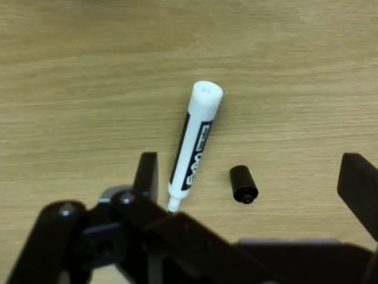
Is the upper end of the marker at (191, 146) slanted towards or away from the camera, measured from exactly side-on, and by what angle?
41 degrees towards the camera.
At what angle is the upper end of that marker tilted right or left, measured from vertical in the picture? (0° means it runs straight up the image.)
16 degrees right.
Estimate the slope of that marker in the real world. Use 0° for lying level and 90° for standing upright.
1 degree.
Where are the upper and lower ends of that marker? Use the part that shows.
(210, 81) and (172, 211)
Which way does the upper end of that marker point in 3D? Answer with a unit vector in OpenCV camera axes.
[0.21, -0.75, -0.62]
